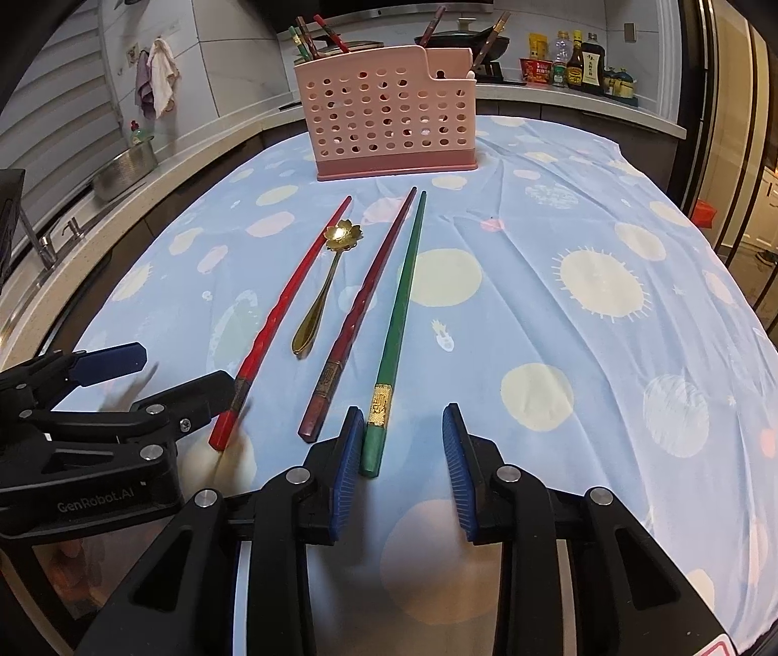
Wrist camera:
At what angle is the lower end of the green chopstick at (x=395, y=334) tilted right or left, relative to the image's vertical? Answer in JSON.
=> {"direction": "left", "degrees": 11}
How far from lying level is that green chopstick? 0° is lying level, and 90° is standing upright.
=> 1°
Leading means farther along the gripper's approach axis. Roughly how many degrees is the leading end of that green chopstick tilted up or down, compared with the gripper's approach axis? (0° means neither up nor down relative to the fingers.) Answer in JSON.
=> {"direction": "up", "degrees": 36}
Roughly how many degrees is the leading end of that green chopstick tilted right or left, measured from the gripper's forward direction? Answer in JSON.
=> {"direction": "right", "degrees": 9}
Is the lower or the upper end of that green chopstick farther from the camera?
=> upper
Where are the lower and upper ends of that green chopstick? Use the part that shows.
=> (x=367, y=477) and (x=424, y=191)
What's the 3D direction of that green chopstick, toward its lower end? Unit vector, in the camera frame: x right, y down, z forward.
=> (-0.16, 0.74, -0.65)
